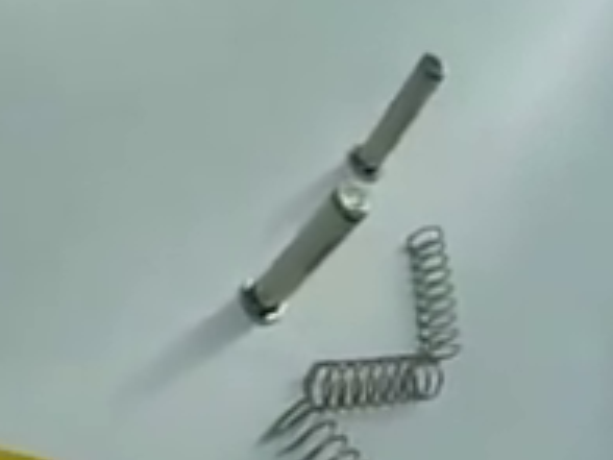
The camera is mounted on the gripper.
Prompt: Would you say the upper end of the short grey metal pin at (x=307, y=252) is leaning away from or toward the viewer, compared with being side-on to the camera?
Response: toward

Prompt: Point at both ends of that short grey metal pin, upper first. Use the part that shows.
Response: (x=362, y=187) and (x=249, y=314)

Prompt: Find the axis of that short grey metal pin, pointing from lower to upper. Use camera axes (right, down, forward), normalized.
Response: x=0.48, y=-0.54, z=-0.69

